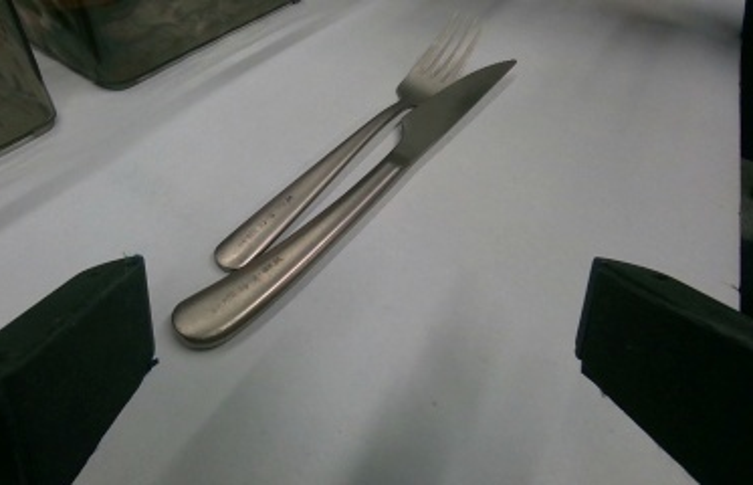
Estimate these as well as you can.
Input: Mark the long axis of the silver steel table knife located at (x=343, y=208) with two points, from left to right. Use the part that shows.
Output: (x=193, y=352) and (x=506, y=52)
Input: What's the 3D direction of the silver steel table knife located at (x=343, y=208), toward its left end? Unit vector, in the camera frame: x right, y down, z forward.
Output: (-0.53, 0.59, -0.60)
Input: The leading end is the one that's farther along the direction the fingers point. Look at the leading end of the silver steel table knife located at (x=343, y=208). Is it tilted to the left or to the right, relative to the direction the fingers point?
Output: to the right
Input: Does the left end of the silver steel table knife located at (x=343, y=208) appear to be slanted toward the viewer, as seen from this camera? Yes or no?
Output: yes
